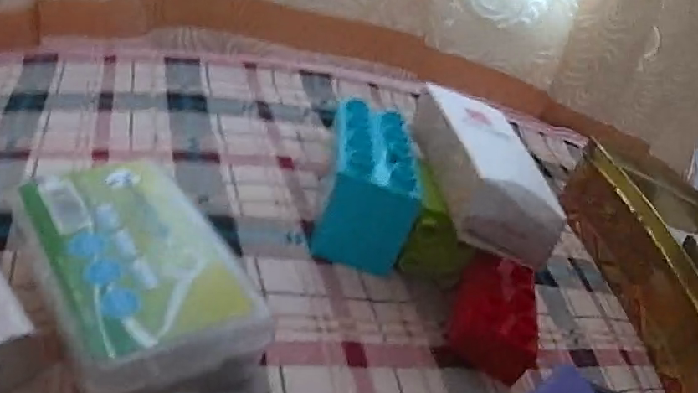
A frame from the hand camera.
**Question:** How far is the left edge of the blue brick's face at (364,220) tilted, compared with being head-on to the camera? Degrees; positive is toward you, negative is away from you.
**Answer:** 0

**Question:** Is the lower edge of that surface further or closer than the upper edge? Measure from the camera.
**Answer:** further

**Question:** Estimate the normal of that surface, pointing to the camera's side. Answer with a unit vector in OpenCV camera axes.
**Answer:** (-0.02, 0.50, -0.87)

